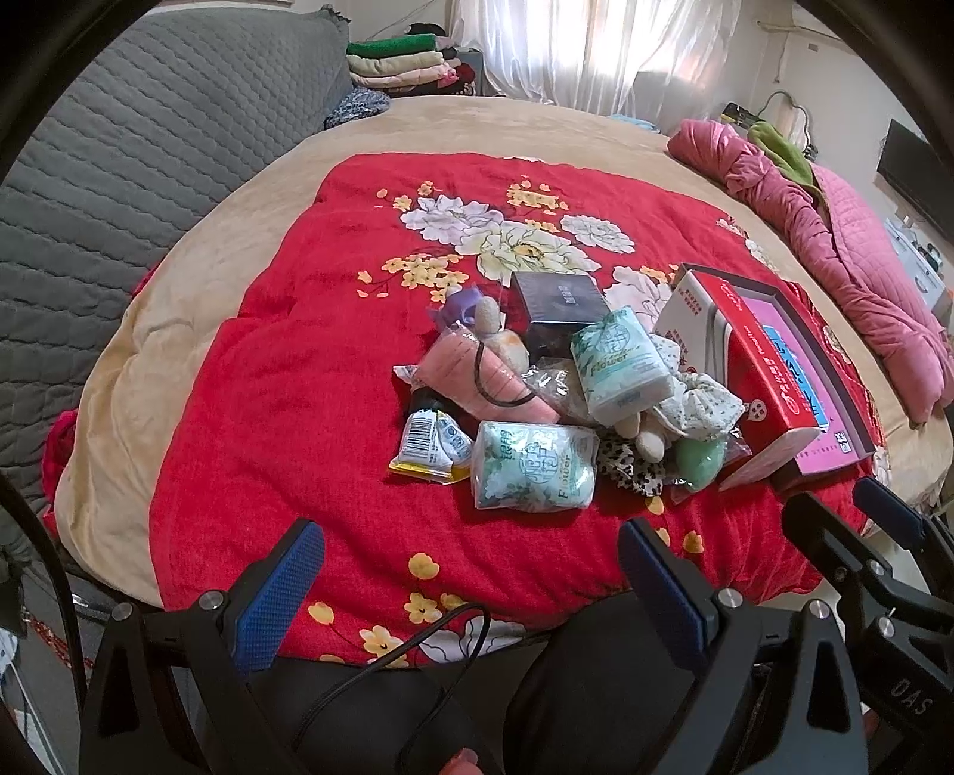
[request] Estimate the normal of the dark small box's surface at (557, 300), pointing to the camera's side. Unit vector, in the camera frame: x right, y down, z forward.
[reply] (0.06, -0.66, -0.75)
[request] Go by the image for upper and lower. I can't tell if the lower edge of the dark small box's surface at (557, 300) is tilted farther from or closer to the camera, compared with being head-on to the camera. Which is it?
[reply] Closer.
